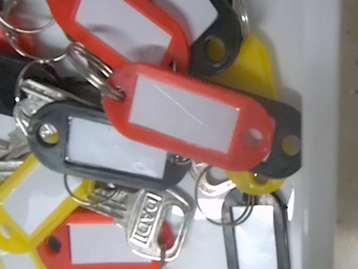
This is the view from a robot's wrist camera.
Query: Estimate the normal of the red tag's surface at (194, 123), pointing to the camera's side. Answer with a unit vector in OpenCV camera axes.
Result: (-0.27, 0.17, -0.95)
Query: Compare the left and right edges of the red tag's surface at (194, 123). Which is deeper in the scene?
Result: the left edge
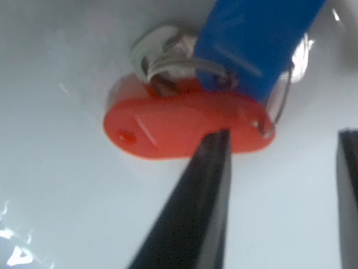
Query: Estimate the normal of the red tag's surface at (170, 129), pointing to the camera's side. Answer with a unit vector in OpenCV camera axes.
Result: (-0.33, 0.74, -0.58)
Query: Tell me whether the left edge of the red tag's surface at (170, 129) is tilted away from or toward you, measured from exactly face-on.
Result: away from me
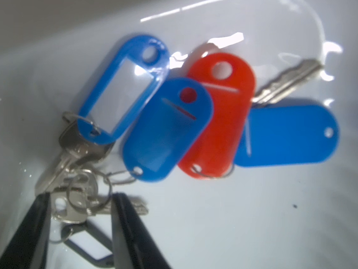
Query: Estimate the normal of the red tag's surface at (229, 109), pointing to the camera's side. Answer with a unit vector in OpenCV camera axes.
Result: (0.27, 0.42, -0.87)
